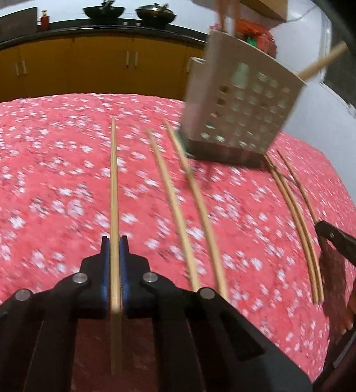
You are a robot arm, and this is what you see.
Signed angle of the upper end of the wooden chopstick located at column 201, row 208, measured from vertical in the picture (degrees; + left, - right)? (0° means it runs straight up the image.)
18

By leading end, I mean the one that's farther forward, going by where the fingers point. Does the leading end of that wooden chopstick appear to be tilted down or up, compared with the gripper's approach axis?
up

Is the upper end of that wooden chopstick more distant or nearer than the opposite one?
more distant

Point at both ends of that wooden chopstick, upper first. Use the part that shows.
column 164, row 118 and column 224, row 301

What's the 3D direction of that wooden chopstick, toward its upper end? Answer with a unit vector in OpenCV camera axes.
(-0.23, -0.80, 0.56)

